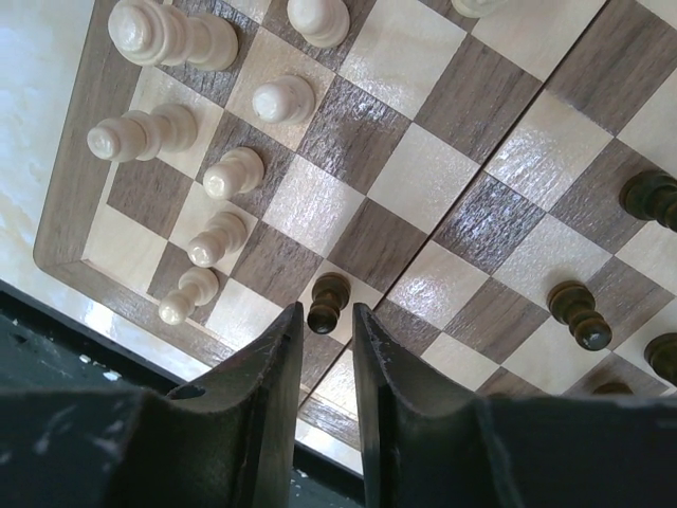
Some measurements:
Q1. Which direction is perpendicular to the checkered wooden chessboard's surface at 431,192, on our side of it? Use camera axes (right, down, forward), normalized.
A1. [-0.15, 0.40, -0.90]

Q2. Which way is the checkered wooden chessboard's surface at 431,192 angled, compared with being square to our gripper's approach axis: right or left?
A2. left

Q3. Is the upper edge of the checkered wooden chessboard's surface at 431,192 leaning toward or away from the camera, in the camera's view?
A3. toward

